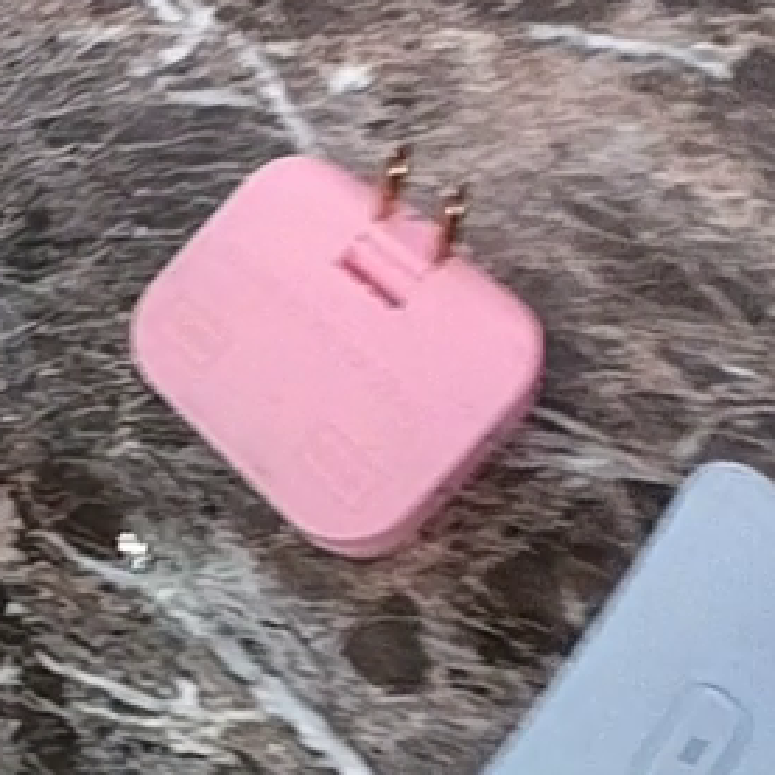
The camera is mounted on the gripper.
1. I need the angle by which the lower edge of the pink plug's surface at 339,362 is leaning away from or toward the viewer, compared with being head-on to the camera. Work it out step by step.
Normal (right, down, forward): (-0.14, -0.33, -0.93)
Result: 21 degrees toward
